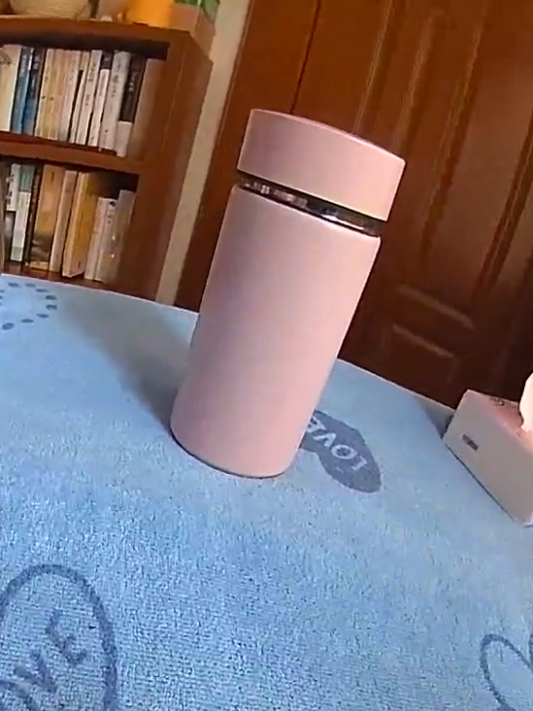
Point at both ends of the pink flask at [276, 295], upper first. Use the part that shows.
[318, 122] and [226, 471]

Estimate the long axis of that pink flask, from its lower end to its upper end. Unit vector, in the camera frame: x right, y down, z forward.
[0.28, -0.90, -0.34]

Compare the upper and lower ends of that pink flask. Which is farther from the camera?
the lower end

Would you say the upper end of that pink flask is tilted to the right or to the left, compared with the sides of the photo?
to the right

